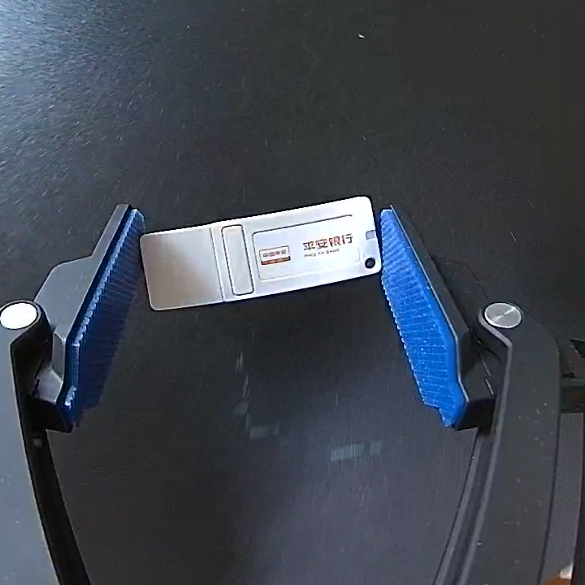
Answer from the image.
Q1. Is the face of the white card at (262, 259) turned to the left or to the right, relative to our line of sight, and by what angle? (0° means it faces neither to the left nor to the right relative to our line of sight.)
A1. 1 degree to the right

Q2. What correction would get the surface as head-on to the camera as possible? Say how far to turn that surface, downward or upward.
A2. turn it 7 degrees upward

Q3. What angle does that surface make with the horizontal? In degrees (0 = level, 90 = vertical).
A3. 16 degrees

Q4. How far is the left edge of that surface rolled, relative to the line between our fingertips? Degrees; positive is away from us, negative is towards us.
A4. 0

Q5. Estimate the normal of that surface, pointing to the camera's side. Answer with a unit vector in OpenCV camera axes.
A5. x=0.08, y=0.18, z=-0.98

